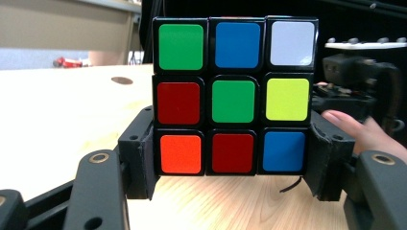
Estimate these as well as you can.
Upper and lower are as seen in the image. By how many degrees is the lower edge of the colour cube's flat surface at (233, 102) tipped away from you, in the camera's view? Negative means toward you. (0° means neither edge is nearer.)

6

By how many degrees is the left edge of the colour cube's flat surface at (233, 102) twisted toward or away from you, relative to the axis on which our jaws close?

2° away

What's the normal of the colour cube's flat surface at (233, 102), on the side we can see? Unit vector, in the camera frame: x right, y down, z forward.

x=-0.03, y=0.17, z=-0.99

